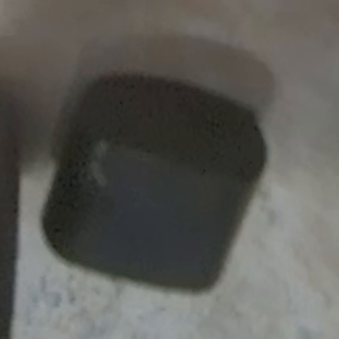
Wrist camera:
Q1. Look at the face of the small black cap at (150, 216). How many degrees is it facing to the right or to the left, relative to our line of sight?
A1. 3 deg left

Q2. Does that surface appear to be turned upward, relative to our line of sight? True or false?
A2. false

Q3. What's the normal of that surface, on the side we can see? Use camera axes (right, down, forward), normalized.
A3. (-0.03, 0.75, -0.66)

